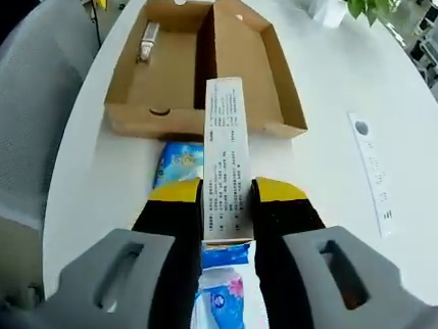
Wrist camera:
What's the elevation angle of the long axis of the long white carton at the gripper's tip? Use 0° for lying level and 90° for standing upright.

4°.

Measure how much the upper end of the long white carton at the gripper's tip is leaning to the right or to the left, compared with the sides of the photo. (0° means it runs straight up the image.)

1° left.

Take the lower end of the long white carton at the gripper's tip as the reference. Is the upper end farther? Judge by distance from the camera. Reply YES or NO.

YES

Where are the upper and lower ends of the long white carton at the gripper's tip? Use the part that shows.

(225, 78) and (227, 242)

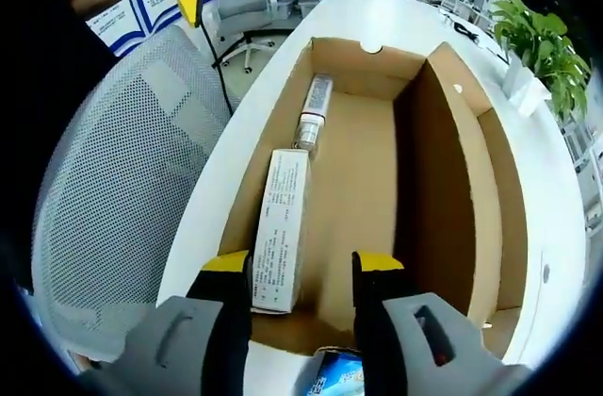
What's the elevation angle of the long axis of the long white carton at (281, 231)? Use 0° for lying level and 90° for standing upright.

2°.

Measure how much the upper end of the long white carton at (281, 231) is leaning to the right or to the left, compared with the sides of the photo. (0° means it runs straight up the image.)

6° right.

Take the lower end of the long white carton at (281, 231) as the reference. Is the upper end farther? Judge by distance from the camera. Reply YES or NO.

YES

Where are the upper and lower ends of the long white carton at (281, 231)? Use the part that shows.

(291, 148) and (272, 313)

